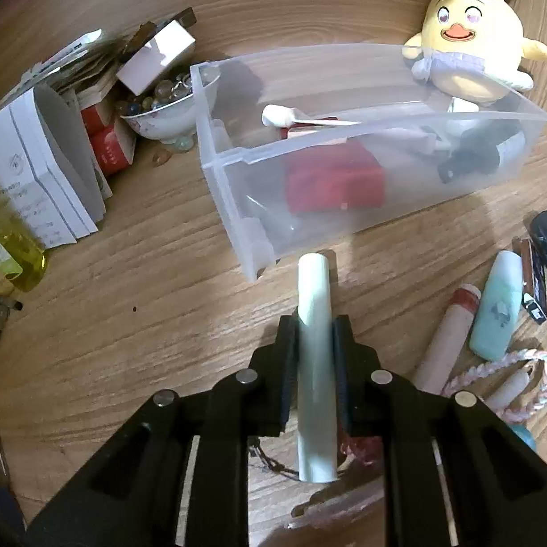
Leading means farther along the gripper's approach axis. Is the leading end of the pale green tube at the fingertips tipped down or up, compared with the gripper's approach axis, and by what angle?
Up by 40 degrees.
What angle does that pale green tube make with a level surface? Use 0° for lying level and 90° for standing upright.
0 degrees.
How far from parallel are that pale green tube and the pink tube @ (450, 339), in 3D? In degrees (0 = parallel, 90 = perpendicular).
37 degrees.
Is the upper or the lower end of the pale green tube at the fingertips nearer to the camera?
Lower.
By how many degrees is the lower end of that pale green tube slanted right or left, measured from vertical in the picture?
Right by 2 degrees.
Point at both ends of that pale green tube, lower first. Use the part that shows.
(320, 483) and (312, 253)
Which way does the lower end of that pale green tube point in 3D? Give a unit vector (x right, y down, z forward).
(-0.05, 0.86, -0.51)
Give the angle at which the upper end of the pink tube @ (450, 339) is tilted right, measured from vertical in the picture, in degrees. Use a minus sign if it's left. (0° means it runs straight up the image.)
24
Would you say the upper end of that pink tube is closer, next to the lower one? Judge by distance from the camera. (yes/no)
No.
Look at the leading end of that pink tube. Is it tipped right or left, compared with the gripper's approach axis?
Right.
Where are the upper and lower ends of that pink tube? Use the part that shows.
(472, 284) and (424, 391)
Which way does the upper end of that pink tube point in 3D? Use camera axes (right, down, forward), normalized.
(0.63, -0.73, 0.28)
